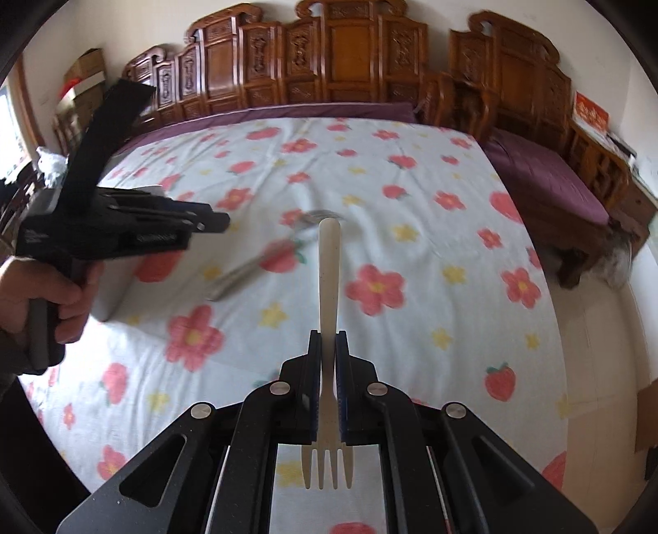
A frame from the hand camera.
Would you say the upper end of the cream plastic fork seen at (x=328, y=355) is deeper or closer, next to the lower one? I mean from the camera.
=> Deeper.
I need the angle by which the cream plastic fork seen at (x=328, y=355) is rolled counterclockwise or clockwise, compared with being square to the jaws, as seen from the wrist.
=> 1° clockwise.
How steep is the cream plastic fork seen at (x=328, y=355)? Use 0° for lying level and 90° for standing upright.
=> 12°.
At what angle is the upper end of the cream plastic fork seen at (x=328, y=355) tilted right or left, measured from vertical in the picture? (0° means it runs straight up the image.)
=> 1° right.
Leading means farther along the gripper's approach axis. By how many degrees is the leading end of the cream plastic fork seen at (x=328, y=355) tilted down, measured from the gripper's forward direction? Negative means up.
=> -51
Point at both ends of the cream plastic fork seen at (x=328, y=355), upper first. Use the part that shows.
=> (x=330, y=218) and (x=325, y=489)
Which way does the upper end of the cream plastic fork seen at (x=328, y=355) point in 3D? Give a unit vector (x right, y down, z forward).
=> x=0.02, y=-0.90, z=0.44
